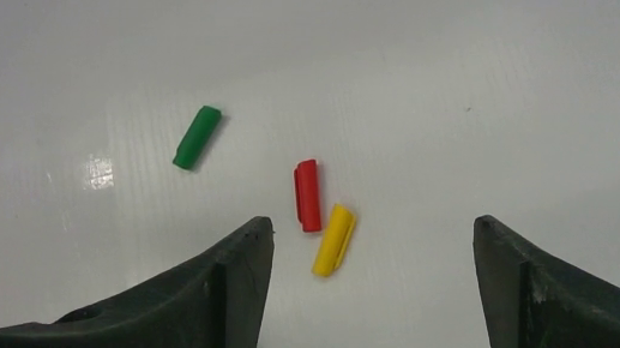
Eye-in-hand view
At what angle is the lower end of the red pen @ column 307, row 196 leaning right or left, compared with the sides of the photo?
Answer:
Right by 5°
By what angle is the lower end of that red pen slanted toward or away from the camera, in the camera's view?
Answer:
Toward by 6°
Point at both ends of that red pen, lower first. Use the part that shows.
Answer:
column 311, row 232 and column 304, row 160
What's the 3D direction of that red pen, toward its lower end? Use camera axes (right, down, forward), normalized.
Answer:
(0.09, 0.99, -0.14)
